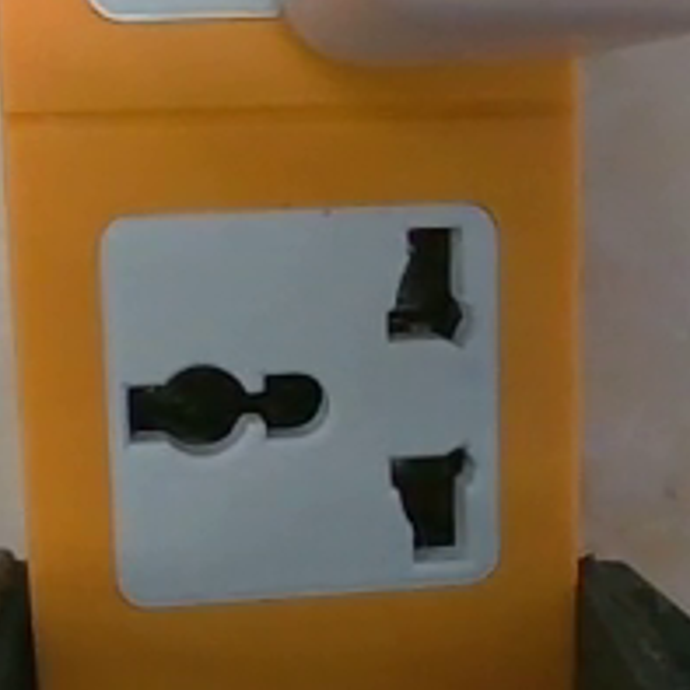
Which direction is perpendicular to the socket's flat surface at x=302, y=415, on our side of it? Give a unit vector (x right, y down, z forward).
[0.16, 0.17, -0.97]
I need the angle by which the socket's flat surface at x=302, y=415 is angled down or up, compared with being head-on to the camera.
Down by 12°
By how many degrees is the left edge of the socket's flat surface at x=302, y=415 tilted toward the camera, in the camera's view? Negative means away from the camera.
8
